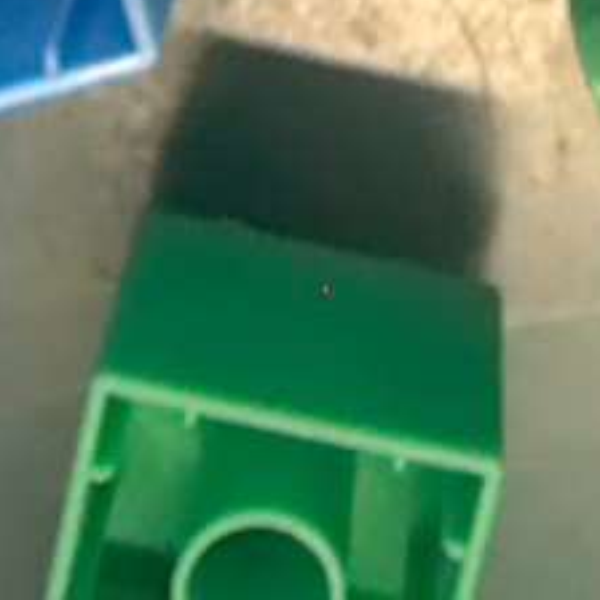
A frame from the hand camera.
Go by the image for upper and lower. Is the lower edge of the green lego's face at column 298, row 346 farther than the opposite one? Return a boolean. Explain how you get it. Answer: Normal (right, down, forward): x=0.19, y=-0.74, z=-0.64
Result: False
